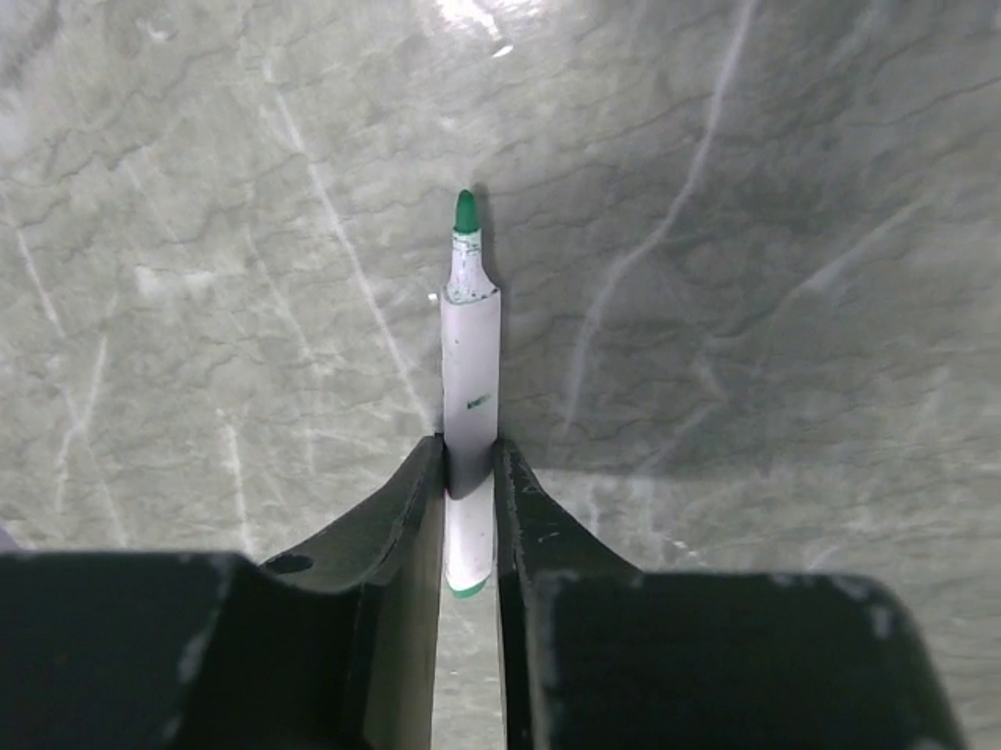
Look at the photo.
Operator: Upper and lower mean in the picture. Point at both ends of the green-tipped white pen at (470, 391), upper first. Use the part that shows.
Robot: (471, 189) and (471, 596)
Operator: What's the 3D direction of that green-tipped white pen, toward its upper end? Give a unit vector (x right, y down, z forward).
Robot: (0.02, -0.86, -0.52)
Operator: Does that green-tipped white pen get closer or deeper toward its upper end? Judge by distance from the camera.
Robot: Closer
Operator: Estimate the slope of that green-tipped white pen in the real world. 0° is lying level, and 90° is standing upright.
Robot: 2 degrees
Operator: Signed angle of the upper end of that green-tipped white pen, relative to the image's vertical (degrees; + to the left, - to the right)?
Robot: 0
